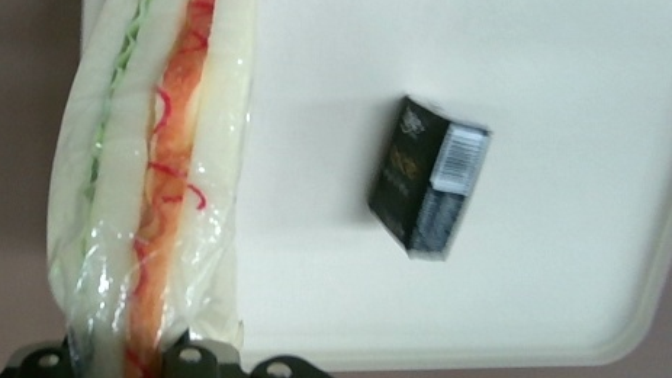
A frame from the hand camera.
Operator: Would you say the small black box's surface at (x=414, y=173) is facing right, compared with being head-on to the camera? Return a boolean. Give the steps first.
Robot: Normal (right, down, forward): (-0.92, -0.12, -0.38)
Result: False
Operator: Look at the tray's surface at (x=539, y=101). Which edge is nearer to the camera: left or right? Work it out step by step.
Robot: Normal (right, down, forward): (0.33, 0.38, -0.87)
Result: Left
